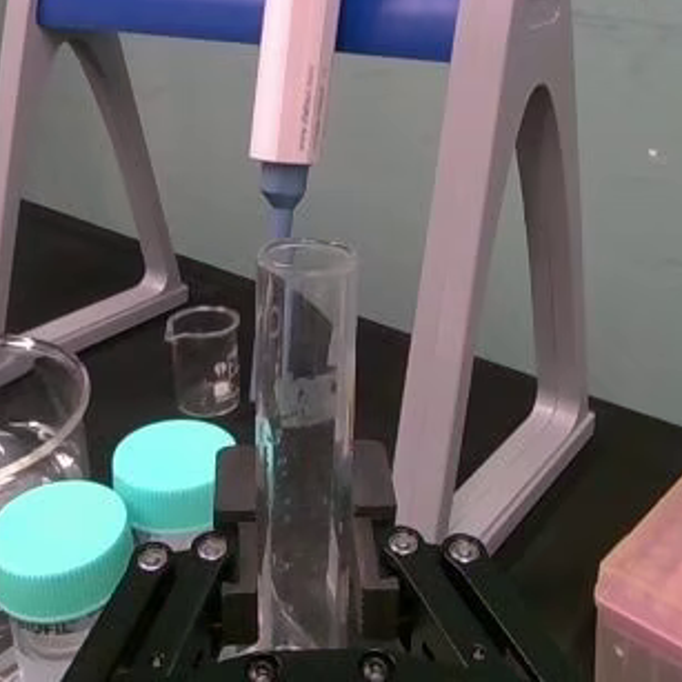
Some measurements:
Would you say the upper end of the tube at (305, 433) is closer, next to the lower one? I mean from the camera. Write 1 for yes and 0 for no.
1
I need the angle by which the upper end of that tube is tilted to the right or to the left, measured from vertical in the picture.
right by 1 deg
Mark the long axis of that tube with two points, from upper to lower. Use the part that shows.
(307, 241) and (303, 649)
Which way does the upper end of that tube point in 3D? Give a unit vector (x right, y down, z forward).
[0.02, -0.94, -0.33]
